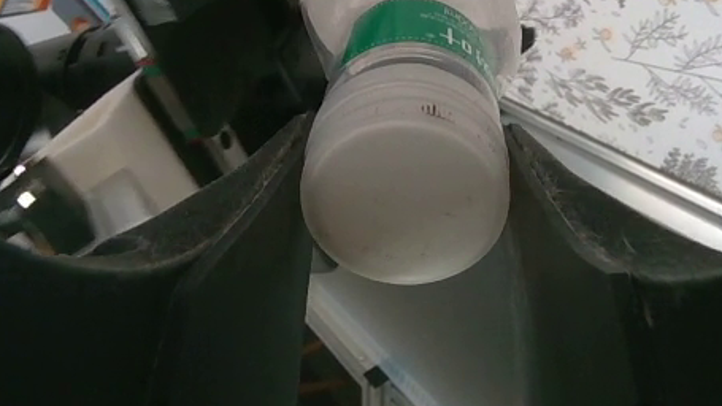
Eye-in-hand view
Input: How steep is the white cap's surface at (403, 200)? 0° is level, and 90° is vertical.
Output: 48°
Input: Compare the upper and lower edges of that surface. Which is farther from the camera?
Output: The lower edge
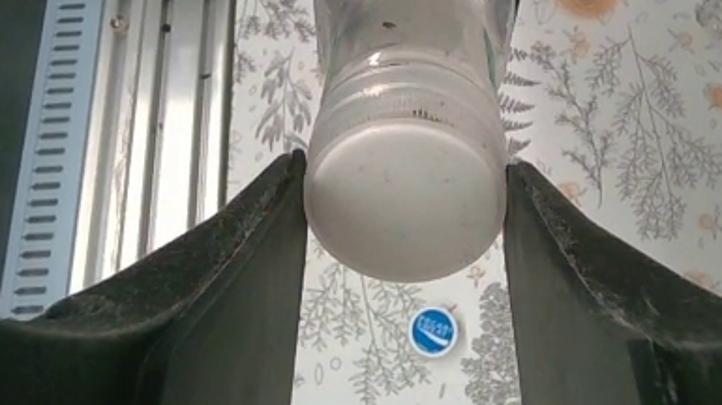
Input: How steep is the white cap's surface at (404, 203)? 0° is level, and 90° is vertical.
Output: 51°
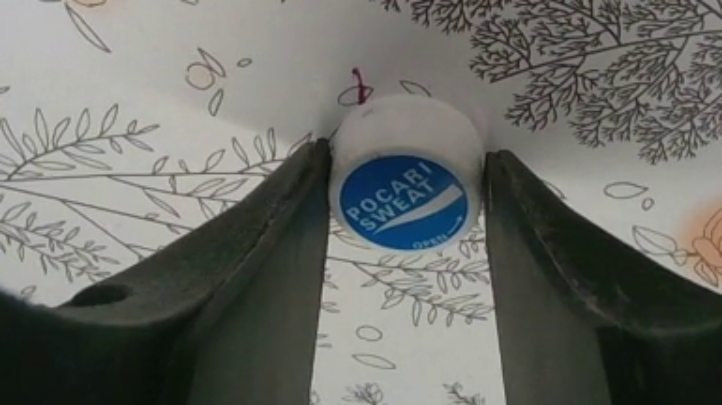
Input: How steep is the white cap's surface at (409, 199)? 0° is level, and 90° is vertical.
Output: 1°
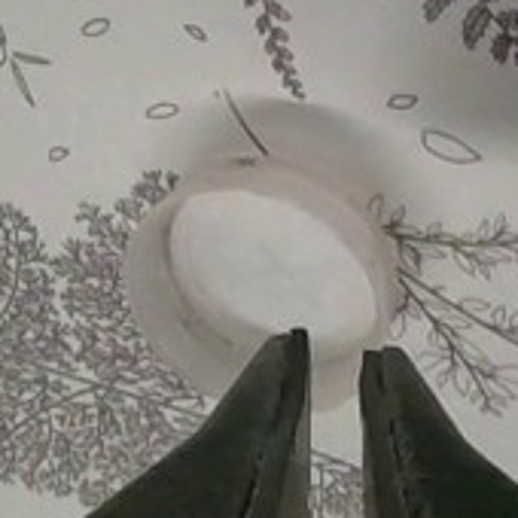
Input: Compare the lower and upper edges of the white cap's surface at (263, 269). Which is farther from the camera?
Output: The lower edge
